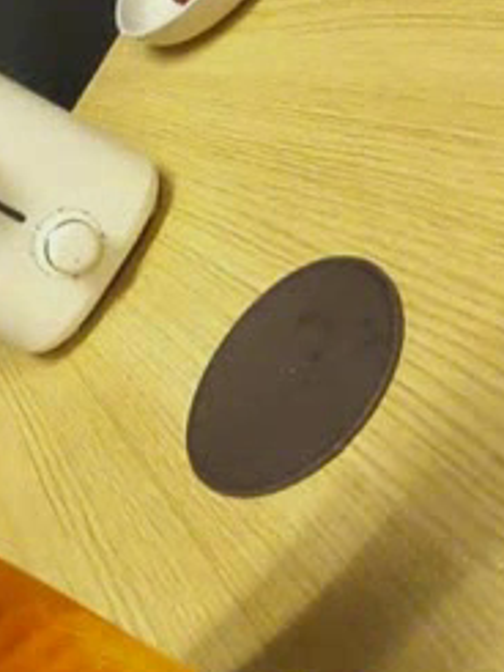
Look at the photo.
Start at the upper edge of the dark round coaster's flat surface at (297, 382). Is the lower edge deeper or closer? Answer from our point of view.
Closer
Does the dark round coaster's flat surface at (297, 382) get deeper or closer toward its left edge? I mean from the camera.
Deeper
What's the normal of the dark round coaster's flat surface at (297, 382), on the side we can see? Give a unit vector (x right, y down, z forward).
x=-0.65, y=-0.45, z=-0.61
